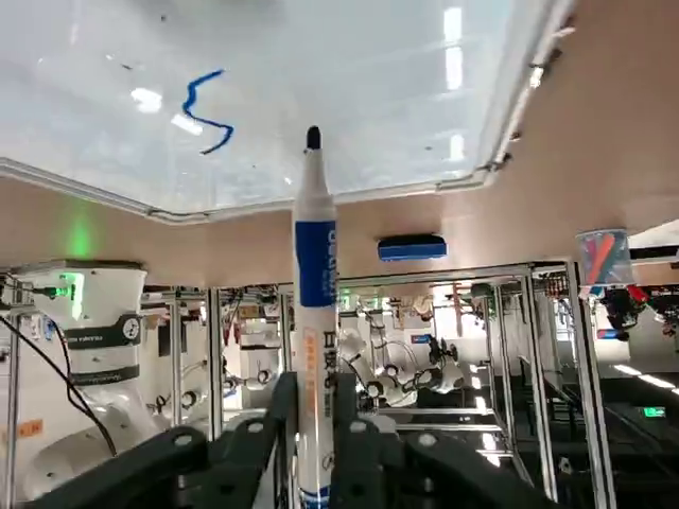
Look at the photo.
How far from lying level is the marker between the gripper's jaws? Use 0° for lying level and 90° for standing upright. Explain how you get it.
Ends: upper [313, 126]; lower [315, 508]
Axis, lower to upper (right, down, forward): (0.00, -0.99, -0.11)
Up: (0.06, 0.99, -0.12)
Result: 76 degrees

